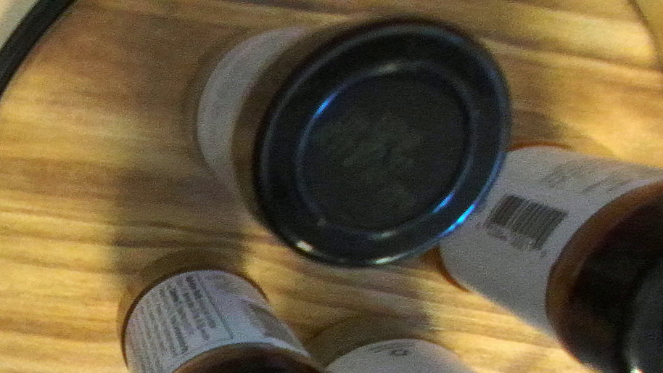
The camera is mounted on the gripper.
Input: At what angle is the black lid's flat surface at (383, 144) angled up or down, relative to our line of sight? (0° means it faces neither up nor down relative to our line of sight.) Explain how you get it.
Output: Normal (right, down, forward): (0.32, 0.17, -0.93)
Result: down by 8 degrees
